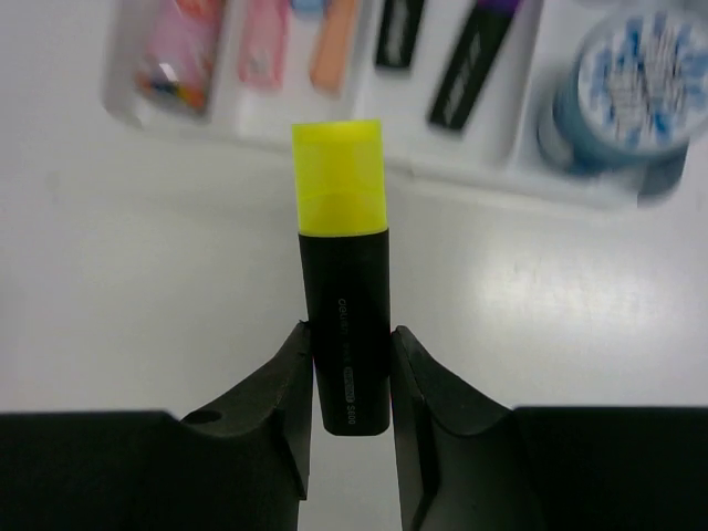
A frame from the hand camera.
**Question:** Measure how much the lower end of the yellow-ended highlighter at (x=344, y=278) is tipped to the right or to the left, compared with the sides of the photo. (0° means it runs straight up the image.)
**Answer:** right by 3 degrees

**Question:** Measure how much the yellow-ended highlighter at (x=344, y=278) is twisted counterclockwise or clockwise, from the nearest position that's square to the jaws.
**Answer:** CCW by 3 degrees

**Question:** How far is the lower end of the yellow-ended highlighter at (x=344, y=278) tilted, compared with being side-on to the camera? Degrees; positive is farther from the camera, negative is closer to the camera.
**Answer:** 18

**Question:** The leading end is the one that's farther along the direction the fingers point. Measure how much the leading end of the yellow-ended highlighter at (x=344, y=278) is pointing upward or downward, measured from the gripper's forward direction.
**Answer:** up by 56 degrees

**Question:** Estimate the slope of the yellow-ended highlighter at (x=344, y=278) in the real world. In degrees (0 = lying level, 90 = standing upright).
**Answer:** 14 degrees

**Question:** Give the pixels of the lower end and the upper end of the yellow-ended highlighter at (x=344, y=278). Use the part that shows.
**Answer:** (x=353, y=436) and (x=336, y=122)

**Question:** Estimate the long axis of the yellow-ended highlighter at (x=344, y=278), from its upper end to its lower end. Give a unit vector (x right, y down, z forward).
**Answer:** x=0.05, y=0.97, z=0.25

